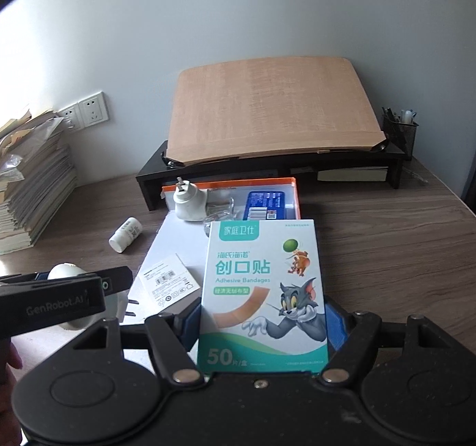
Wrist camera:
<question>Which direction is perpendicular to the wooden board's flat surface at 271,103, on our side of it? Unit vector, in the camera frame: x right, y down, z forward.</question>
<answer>x=-0.14, y=-0.30, z=-0.94</answer>
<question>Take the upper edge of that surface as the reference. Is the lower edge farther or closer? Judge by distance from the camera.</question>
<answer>closer</answer>
